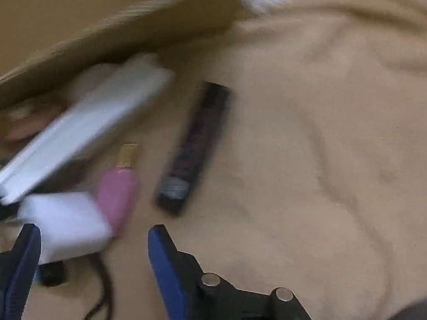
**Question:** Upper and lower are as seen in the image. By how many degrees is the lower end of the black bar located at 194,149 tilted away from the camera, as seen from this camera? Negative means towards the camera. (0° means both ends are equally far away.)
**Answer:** -2

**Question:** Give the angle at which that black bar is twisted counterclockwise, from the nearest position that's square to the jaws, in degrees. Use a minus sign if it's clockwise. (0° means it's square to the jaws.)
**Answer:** -23

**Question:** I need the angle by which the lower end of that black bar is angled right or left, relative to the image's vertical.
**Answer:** 24 deg left.

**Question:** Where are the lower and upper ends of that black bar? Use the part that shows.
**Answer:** 163,212 and 221,85

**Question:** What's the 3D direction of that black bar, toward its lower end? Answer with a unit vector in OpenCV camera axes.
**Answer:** [-0.43, 0.90, -0.03]

